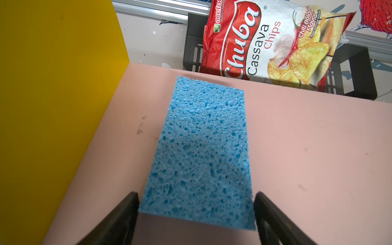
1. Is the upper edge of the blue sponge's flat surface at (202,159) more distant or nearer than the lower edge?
more distant
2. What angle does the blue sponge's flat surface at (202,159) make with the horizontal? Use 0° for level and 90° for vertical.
1 degree
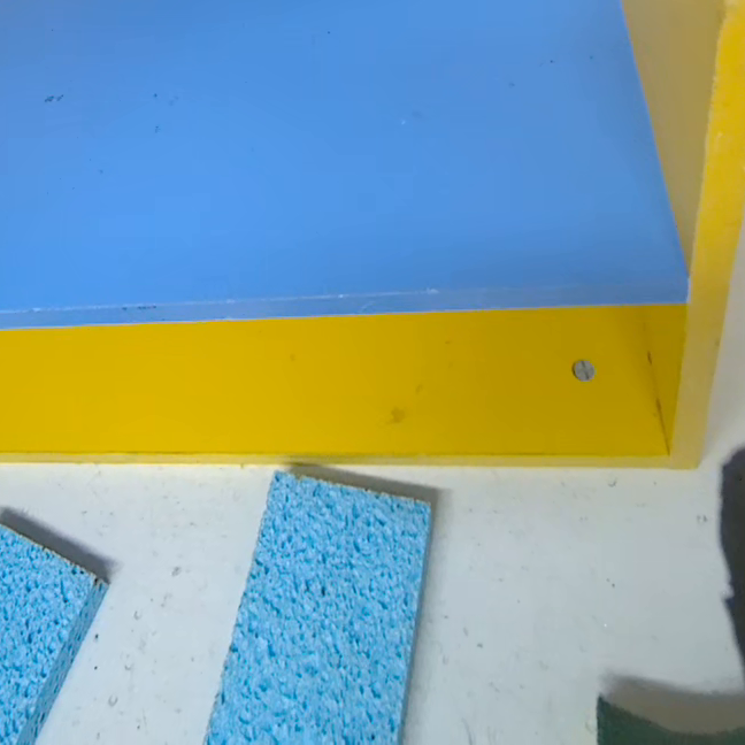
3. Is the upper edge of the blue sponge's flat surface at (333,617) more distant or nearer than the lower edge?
more distant
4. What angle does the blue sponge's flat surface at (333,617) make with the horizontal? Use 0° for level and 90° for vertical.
1 degree
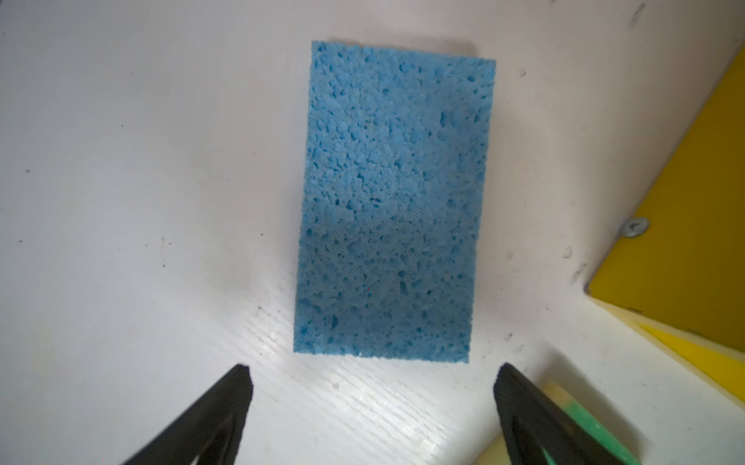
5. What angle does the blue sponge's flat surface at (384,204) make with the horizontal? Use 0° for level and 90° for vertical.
1 degree
